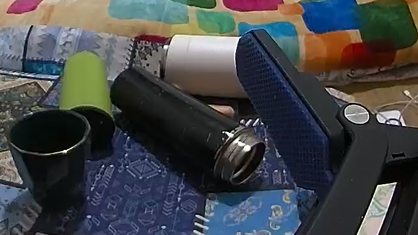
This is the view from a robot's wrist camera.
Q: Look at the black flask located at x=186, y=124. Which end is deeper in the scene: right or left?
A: Left
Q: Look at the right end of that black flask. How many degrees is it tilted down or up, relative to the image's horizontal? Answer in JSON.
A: {"direction": "down", "degrees": 32}
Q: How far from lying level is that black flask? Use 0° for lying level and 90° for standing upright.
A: 0°
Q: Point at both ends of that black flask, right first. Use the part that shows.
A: x=258, y=167 and x=115, y=78
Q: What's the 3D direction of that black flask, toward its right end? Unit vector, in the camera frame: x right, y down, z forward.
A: x=0.73, y=0.44, z=-0.53
